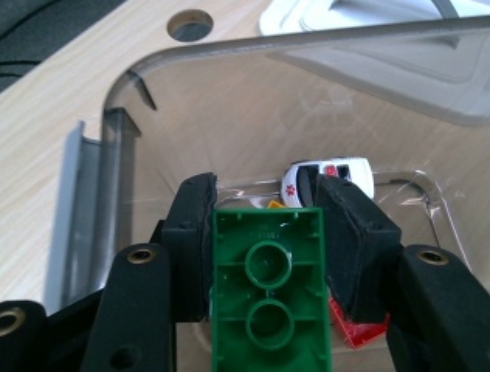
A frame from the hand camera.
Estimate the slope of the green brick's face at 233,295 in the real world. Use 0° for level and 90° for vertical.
5 degrees
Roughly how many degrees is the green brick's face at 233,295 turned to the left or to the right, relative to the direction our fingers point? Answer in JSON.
{"direction": "right", "degrees": 2}
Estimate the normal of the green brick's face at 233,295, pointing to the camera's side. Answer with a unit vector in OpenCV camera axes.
[0.06, -0.37, -0.93]
